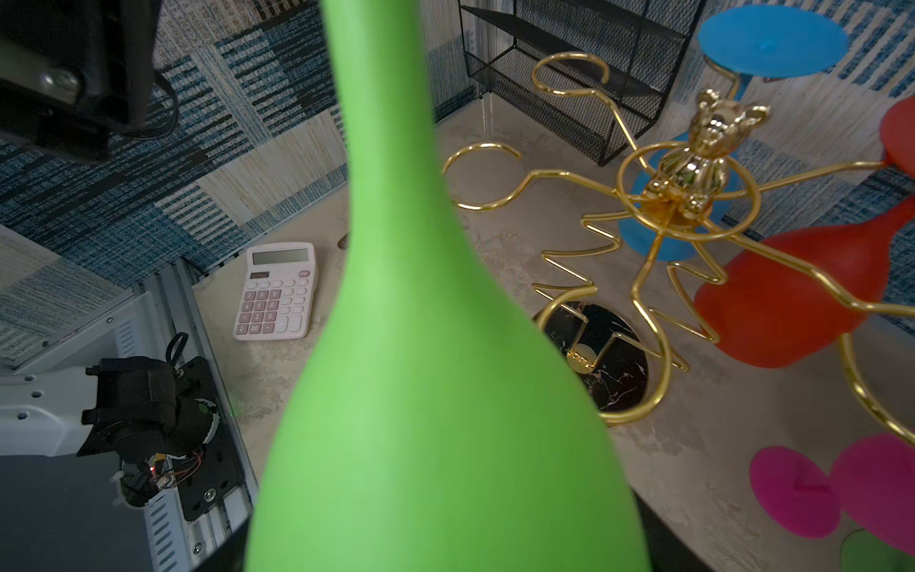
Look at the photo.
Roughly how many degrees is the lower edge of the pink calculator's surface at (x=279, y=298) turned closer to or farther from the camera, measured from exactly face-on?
Closer to the camera by 23°
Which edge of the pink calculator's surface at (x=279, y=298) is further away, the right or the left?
The left edge
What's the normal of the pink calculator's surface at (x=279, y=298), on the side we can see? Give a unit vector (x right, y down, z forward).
(-0.11, -0.35, -0.93)
